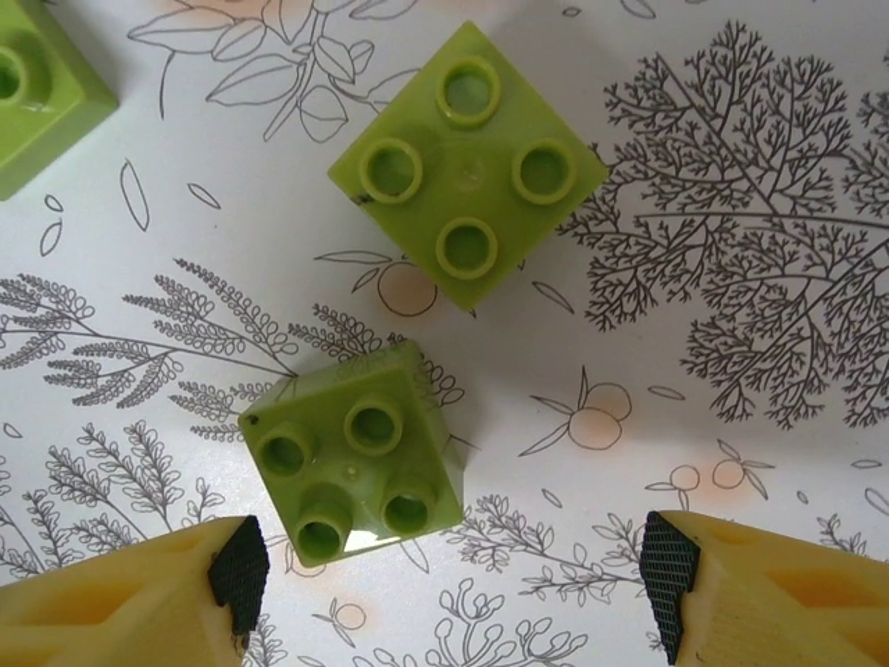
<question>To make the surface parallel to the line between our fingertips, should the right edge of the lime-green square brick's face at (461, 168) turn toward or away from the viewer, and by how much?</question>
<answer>turn it away from the viewer by 3°</answer>
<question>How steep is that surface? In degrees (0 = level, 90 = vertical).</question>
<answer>2°</answer>
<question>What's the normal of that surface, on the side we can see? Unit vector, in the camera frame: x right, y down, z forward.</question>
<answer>(-0.05, 0.18, -0.98)</answer>
